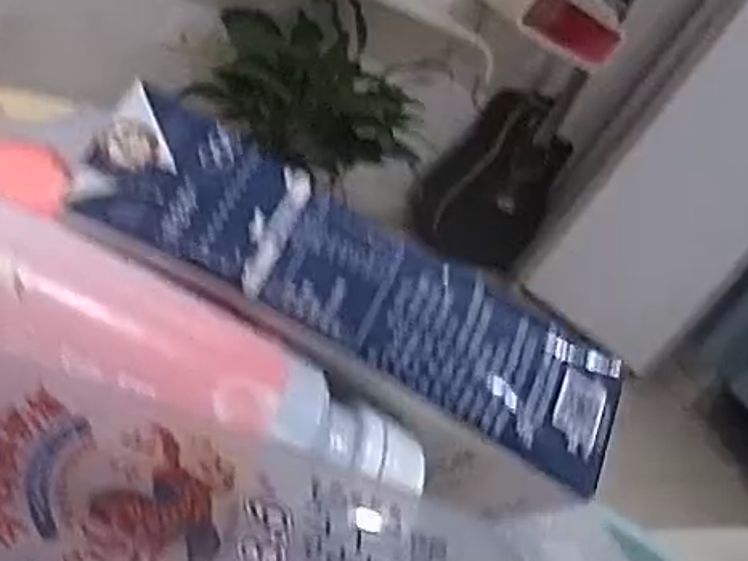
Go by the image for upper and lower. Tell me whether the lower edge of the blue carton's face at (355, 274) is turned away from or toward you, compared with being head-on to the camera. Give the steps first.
Normal (right, down, forward): (0.39, -0.30, -0.87)
Result: toward
